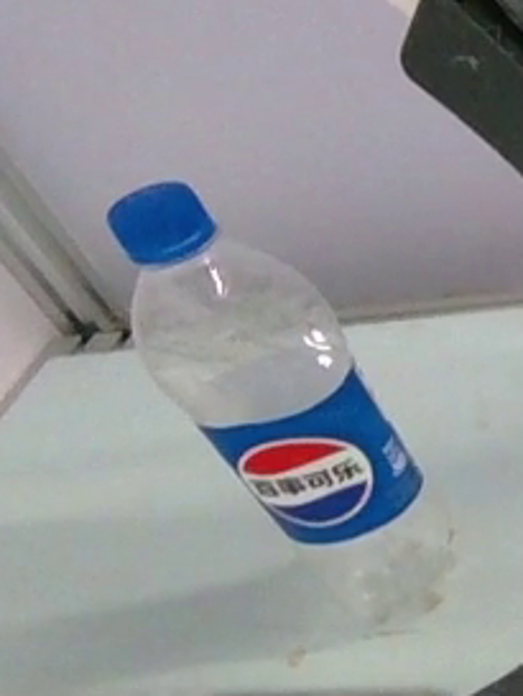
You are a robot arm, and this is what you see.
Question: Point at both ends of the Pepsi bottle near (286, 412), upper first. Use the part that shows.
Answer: (132, 193) and (427, 610)

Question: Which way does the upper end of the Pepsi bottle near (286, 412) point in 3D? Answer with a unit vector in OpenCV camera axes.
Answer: [-0.46, -0.76, -0.46]

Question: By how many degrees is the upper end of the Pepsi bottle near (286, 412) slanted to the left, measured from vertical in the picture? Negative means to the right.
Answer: 35

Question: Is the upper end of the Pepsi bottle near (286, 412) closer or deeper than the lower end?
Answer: closer

